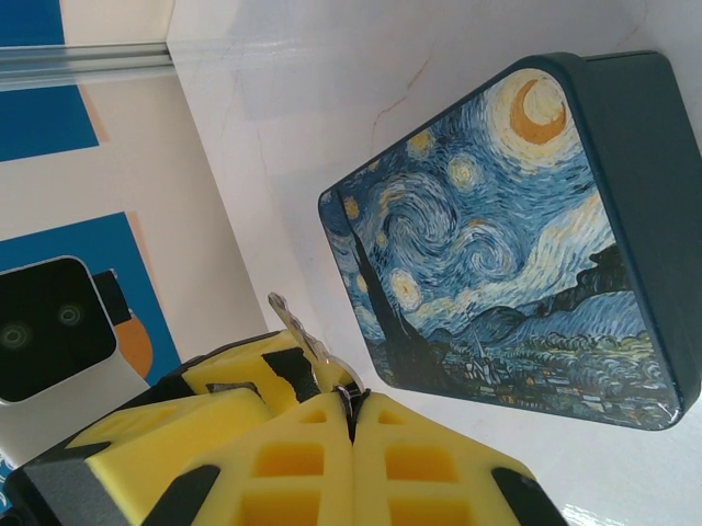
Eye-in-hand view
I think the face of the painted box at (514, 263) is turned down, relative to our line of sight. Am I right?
Yes

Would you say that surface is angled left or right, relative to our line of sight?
Left

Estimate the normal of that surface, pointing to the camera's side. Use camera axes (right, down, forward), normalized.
x=-0.80, y=0.32, z=-0.51

